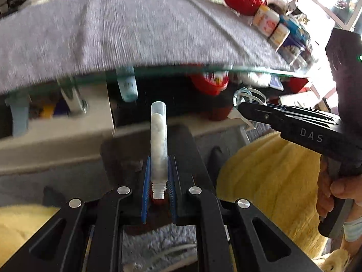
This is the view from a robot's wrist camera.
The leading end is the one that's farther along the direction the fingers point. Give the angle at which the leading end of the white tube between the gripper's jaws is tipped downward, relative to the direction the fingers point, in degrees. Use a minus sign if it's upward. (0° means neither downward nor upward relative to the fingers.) -46
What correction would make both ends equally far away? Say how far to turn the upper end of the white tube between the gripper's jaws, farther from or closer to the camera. Turn it closer to the camera by 20 deg.
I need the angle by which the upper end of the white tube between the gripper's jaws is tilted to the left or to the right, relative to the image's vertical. To the left by 1 deg.
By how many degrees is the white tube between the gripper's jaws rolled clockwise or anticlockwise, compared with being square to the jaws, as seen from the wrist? Anticlockwise by 1 deg.
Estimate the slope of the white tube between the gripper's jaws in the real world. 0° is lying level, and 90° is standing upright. 1 deg.
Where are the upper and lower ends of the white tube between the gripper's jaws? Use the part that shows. <158, 101> and <159, 199>
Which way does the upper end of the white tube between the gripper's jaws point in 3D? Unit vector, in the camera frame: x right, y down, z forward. x=-0.08, y=-0.92, z=0.39
